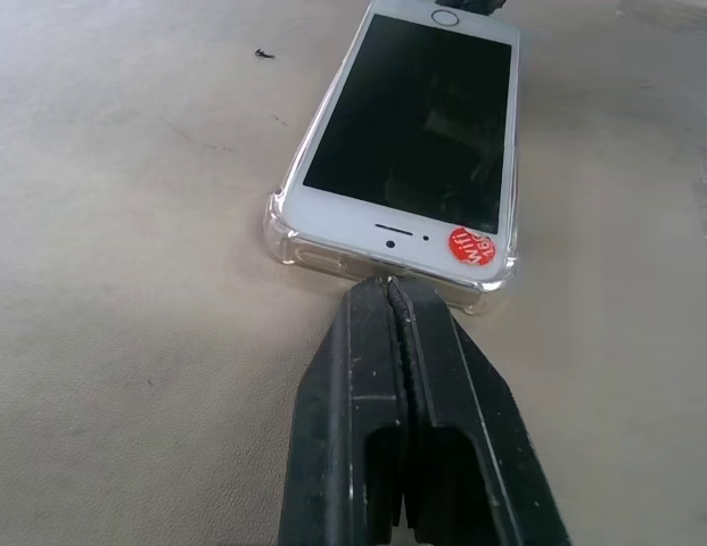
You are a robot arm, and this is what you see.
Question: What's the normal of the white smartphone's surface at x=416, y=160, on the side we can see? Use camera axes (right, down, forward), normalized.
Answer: [0.12, -0.50, -0.86]

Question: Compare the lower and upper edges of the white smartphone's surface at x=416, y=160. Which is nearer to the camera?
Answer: The lower edge

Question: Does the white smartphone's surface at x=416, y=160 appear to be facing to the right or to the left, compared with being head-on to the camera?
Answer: To the right

